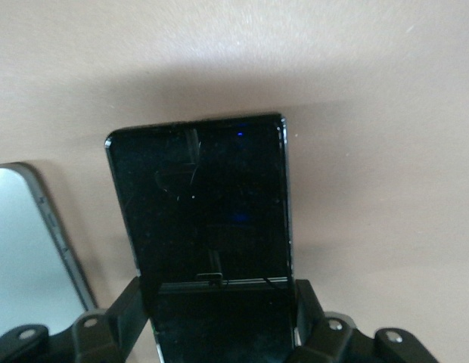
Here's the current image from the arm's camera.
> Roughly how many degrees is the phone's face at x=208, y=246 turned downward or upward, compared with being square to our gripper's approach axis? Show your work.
Normal (right, down, forward): [-0.07, 0.30, -0.95]
Fingers: [0.02, -0.11, 0.99]
Result: 11 degrees down
